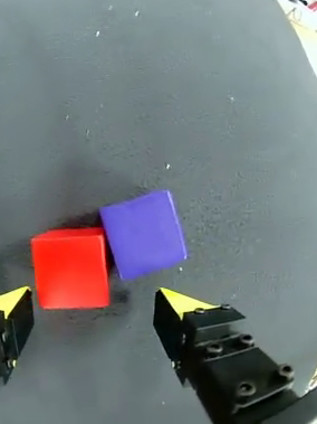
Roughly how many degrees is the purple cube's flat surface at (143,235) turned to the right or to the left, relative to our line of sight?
right by 7 degrees

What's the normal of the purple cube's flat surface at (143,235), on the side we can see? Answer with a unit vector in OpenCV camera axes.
x=0.19, y=0.01, z=-0.98

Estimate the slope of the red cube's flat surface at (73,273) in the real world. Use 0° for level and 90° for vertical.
2 degrees

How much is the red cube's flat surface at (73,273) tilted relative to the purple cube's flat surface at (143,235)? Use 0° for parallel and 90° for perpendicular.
5 degrees

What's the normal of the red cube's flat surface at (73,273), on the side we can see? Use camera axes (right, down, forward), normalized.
x=0.25, y=0.06, z=-0.97

